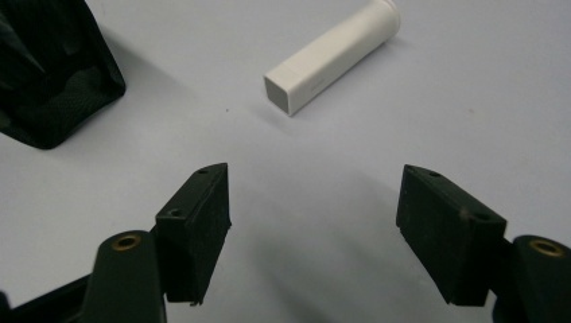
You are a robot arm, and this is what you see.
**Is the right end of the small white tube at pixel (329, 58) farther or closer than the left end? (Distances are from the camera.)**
Farther

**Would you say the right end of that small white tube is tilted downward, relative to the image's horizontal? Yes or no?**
No

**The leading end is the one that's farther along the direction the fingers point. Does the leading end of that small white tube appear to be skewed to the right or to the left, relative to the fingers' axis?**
Right

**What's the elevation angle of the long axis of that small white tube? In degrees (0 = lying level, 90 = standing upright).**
3°

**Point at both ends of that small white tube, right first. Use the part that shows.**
(396, 8) and (271, 101)

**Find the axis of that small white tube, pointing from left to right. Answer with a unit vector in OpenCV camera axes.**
(0.74, -0.61, 0.28)

